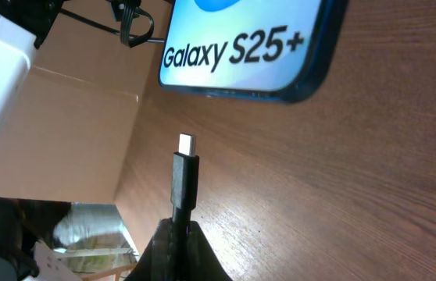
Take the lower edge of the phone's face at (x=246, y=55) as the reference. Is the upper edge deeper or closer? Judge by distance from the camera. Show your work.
Normal (right, down, forward): x=-0.72, y=-0.15, z=-0.67
Result: deeper
